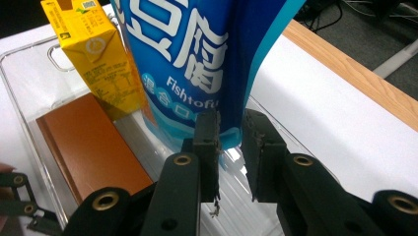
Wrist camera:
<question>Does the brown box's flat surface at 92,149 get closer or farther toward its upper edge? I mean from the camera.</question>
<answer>farther</answer>
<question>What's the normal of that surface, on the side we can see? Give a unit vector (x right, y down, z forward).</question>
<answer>x=0.07, y=-0.52, z=-0.85</answer>
